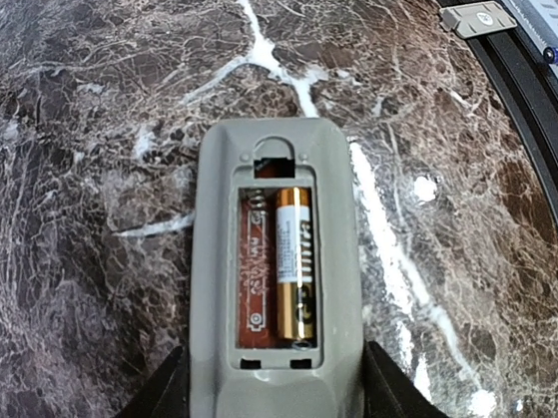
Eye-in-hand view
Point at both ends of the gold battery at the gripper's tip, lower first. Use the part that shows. <298, 341> and <292, 187>
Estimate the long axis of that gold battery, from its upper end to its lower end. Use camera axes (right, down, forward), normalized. x=0.03, y=0.96, z=-0.29
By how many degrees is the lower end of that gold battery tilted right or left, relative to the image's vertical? Right by 2°
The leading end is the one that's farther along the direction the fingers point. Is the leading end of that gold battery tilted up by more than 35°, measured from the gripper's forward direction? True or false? True
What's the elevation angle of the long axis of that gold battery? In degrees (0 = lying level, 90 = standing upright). 1°
